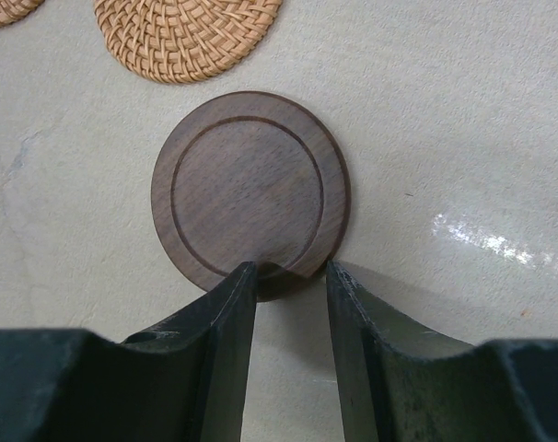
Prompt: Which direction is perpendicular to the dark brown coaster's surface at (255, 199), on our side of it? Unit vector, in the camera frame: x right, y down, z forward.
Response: (-0.29, 0.04, -0.96)

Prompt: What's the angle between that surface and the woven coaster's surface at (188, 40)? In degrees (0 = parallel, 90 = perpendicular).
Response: 1 deg

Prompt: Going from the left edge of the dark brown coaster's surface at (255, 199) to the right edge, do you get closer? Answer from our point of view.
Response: yes

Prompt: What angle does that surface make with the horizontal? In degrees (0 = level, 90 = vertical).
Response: 0 deg

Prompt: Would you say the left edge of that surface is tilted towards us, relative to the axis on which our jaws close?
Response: no

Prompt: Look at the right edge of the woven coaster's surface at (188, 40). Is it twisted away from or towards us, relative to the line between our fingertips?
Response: towards us

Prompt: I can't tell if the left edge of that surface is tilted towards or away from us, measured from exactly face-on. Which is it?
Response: away from us

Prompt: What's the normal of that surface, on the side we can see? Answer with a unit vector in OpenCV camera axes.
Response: (-0.30, 0.04, -0.95)

